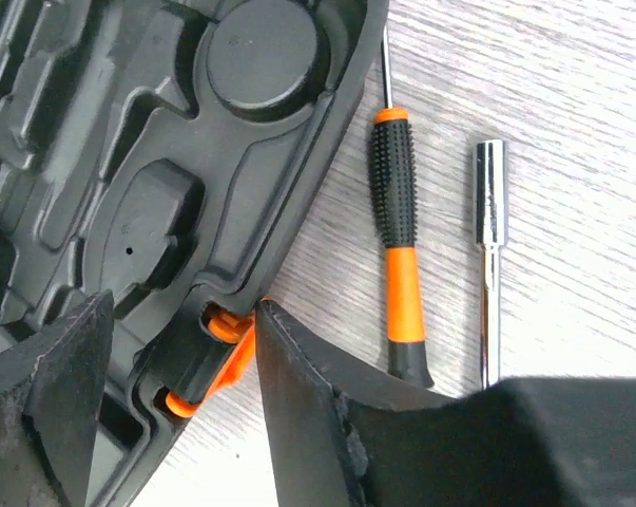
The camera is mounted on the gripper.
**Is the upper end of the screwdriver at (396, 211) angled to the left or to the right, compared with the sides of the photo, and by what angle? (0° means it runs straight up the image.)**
To the left by 4°

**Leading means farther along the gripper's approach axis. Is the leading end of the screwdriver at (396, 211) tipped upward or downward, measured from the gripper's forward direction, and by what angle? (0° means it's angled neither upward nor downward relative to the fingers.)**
Upward by 39°

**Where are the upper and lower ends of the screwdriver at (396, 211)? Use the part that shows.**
(381, 28) and (408, 386)

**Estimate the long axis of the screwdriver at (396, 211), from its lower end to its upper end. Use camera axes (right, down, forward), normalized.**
(-0.07, -1.00, -0.01)

